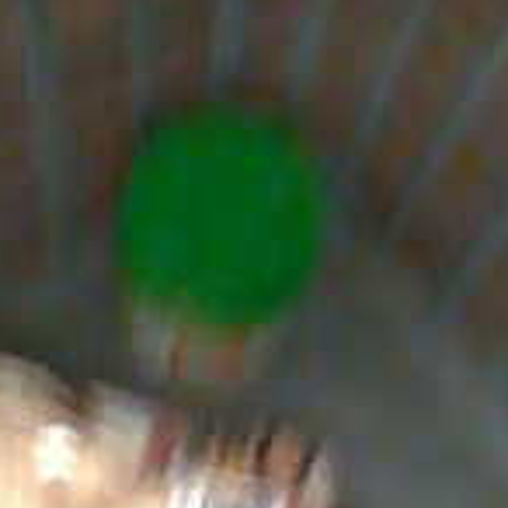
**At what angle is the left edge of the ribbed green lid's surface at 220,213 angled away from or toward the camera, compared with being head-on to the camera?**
5° toward the camera.

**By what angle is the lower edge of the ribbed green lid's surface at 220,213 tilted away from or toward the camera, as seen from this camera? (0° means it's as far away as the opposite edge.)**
24° toward the camera.

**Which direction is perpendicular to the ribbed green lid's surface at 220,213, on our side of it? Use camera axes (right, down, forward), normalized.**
x=0.10, y=-0.38, z=-0.92

